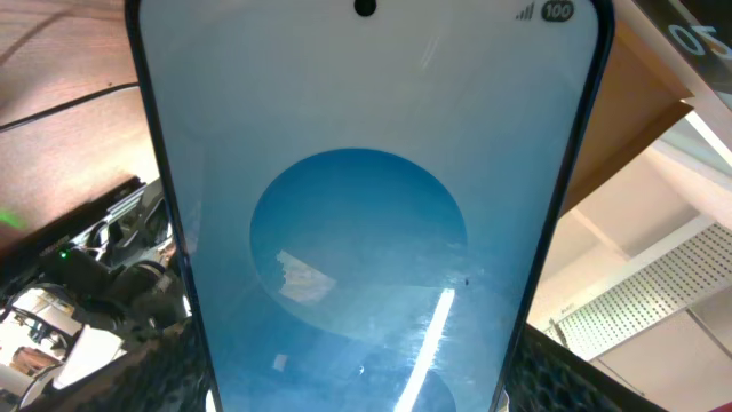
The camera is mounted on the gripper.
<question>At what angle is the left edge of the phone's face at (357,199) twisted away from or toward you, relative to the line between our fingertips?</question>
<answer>0 degrees.</answer>
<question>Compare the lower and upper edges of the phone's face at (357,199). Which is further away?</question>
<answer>Lower.</answer>
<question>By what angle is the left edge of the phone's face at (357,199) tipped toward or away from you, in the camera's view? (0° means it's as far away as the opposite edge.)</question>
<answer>2 degrees away.</answer>
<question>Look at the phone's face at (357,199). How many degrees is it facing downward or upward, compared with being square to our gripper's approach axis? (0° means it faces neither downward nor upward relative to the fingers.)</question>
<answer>4 degrees up.</answer>
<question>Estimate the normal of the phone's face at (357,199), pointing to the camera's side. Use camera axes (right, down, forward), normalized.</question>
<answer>(-0.01, 0.37, -0.93)</answer>
